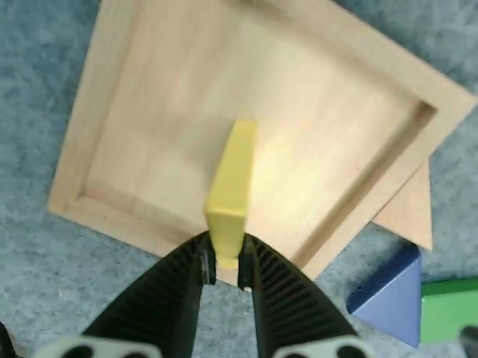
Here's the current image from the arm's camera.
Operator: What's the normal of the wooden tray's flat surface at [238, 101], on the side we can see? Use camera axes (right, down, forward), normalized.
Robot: [-0.03, 0.50, -0.87]
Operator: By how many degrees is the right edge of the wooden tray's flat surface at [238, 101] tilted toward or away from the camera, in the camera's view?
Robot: Toward by 2°
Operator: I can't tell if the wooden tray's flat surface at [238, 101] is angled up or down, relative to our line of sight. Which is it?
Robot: Down
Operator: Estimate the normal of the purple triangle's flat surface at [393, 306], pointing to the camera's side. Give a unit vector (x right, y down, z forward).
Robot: [-0.06, 0.47, -0.88]
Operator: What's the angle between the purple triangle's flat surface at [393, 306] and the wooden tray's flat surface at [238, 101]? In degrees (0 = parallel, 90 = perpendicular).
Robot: 3°
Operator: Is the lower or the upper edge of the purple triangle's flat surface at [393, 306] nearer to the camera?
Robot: Upper
